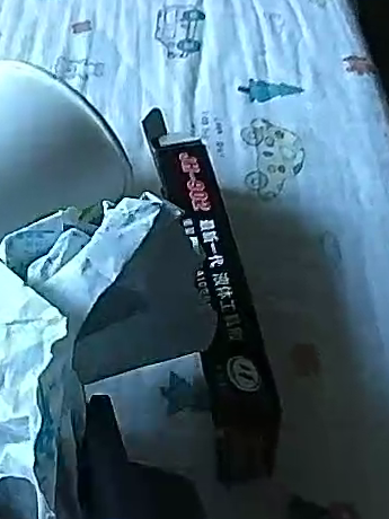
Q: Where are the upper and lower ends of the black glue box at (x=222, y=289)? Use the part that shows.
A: (x=173, y=104) and (x=262, y=477)
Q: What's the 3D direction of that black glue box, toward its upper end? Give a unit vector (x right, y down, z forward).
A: x=-0.18, y=-0.76, z=0.62
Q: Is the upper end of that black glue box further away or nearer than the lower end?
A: Further away.
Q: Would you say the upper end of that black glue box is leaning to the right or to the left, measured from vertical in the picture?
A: To the left.
